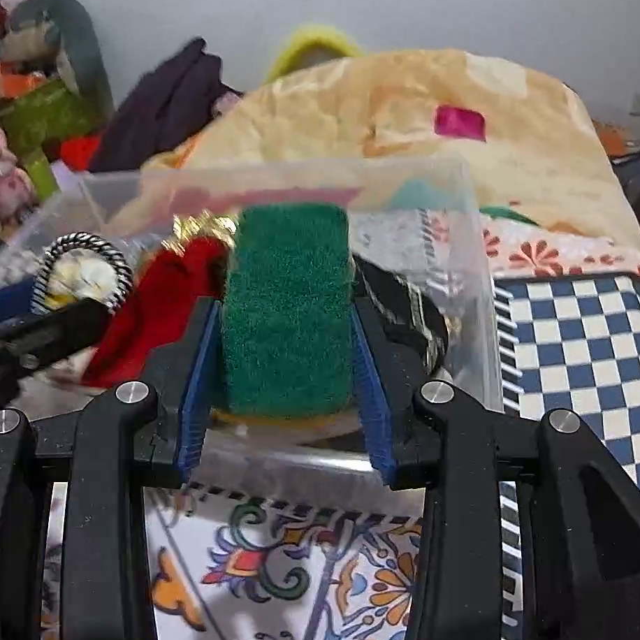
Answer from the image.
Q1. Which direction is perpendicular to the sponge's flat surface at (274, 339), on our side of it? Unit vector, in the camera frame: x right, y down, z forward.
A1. [-0.01, -0.21, -0.98]

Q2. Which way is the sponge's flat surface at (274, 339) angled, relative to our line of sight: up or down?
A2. up

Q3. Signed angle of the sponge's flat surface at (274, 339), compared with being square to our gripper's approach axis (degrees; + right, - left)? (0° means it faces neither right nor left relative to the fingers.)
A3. -8

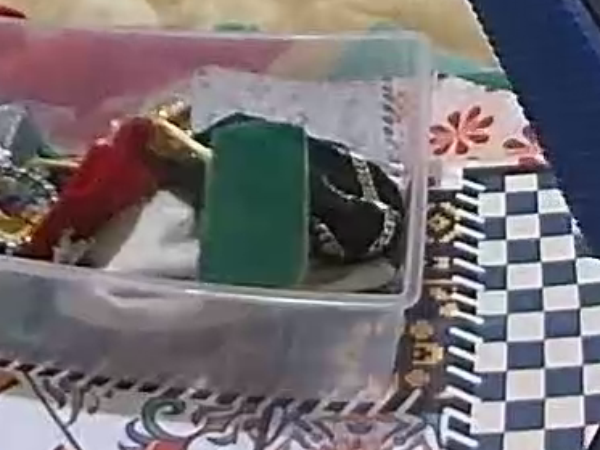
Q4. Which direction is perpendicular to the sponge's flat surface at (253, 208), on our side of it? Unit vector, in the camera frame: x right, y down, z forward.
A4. [-0.06, -0.11, -0.99]

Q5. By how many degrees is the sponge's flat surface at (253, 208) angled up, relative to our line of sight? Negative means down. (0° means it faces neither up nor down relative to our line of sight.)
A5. 8

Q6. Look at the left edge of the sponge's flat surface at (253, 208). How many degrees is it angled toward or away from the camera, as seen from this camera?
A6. away by 6 deg

